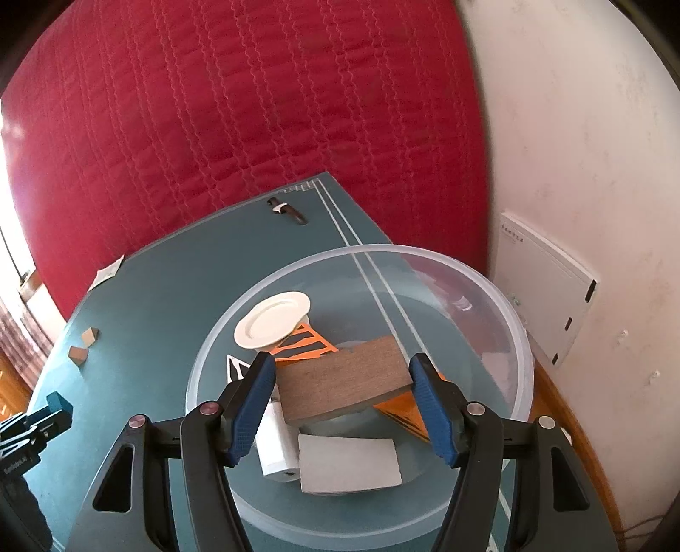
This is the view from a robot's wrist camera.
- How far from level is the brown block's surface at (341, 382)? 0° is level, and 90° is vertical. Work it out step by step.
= Normal (right, down, forward): (-0.06, -0.69, -0.72)
Up: (-0.23, -0.77, -0.59)
Result: 13 deg.
